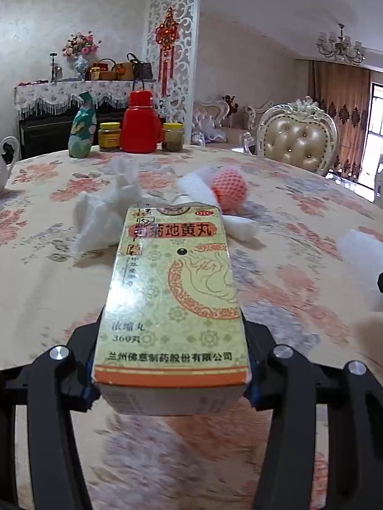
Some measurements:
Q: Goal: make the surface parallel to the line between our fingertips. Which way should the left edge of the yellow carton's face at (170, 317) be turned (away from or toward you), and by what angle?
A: turn it 3 degrees toward me
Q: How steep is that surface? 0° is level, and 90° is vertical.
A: 11 degrees
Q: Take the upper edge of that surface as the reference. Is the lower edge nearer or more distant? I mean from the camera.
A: nearer
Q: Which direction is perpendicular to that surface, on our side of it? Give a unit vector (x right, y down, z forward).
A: (0.01, -0.75, -0.67)
